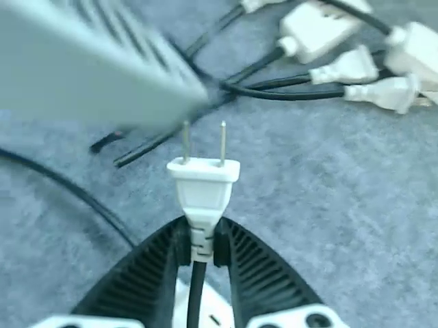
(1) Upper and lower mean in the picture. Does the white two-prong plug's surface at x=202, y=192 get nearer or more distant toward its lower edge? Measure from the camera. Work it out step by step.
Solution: Normal (right, down, forward): (-0.15, 0.61, -0.78)
Result: more distant
